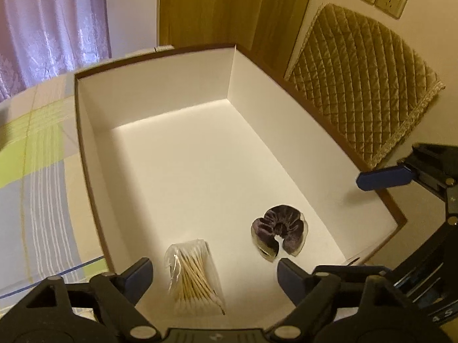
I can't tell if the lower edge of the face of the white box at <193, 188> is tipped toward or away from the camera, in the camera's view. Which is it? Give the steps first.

Normal (right, down, forward): x=0.16, y=-0.60, z=-0.78
Result: Toward the camera.

